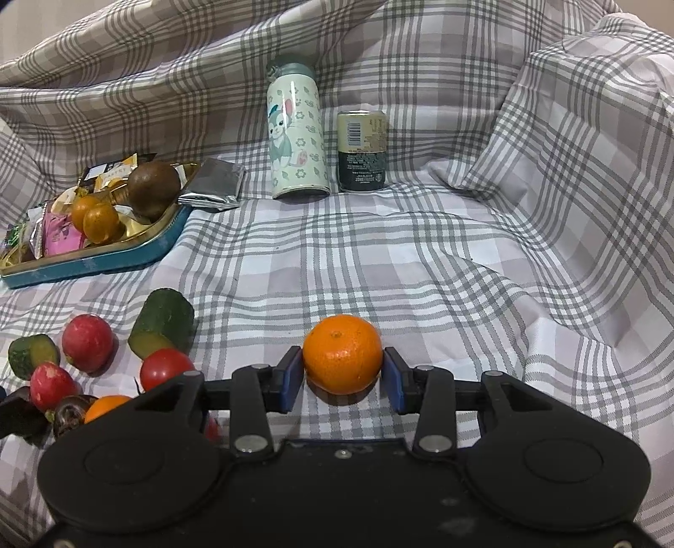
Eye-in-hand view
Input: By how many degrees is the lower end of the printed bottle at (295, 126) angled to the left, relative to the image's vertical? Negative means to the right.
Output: -5
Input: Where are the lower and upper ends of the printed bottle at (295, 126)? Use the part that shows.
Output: (303, 199) and (289, 54)
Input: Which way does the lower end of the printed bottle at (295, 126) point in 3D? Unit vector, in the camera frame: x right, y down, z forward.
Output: (0.13, 0.99, -0.02)
